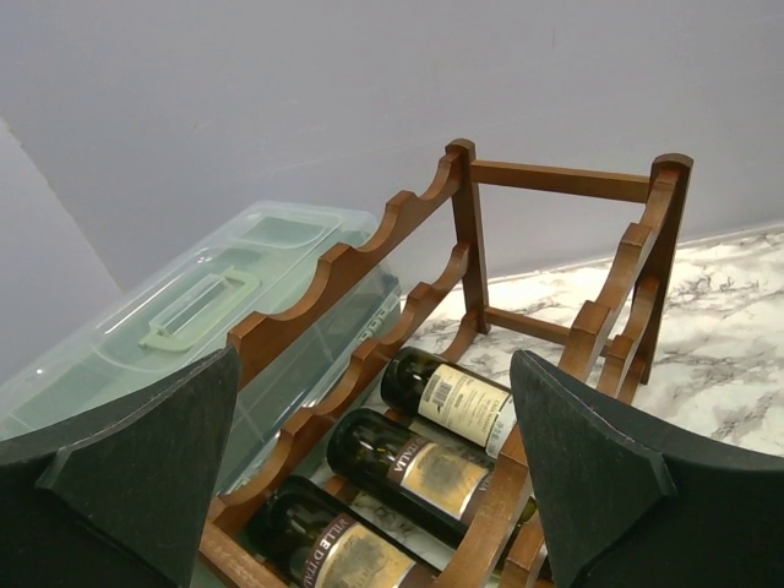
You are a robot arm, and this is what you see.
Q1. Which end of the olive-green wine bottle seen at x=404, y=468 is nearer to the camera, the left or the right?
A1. Right.

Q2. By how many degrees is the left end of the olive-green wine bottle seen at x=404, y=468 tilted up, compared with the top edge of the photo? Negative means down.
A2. 32

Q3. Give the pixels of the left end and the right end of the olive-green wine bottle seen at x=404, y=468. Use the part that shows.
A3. x=336, y=426 and x=476, y=513

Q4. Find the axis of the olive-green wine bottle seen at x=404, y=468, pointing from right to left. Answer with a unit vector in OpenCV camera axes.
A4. x=-0.77, y=-0.29, z=0.56

